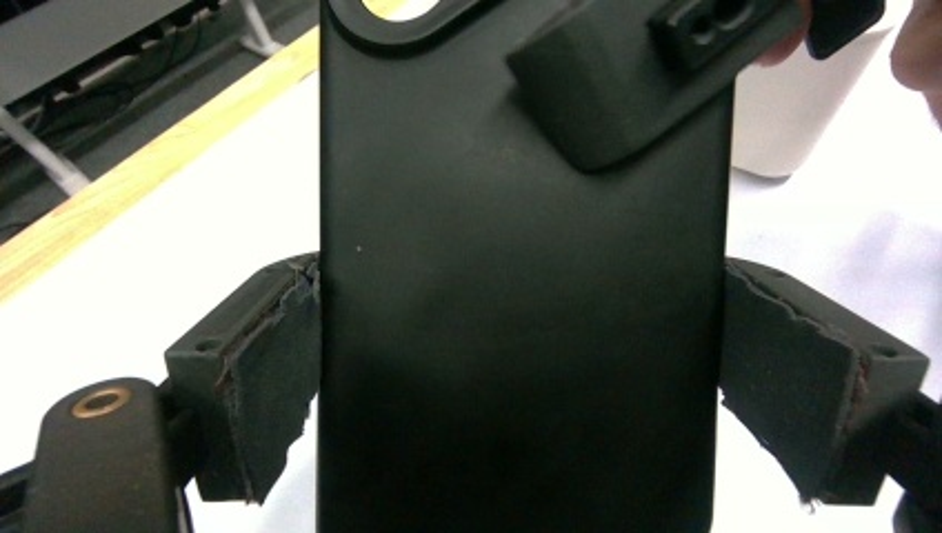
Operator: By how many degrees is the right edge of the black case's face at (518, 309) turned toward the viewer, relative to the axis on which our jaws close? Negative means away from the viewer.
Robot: 3
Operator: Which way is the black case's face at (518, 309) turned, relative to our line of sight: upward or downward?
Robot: Down.
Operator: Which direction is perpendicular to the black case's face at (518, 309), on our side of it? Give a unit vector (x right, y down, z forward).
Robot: x=-0.05, y=0.13, z=-0.99
